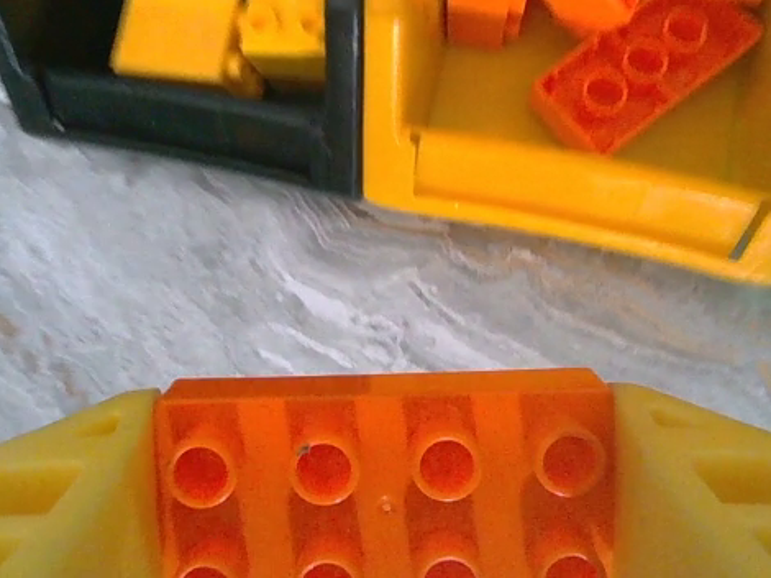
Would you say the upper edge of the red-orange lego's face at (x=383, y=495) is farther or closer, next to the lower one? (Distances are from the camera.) Closer
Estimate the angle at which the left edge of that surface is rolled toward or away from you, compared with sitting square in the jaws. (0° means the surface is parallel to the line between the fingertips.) 1 deg away from me
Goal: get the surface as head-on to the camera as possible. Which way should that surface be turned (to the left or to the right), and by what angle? Turn it 1 deg to the right
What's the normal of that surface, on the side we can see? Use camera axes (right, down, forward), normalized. [-0.01, 0.07, -1.00]
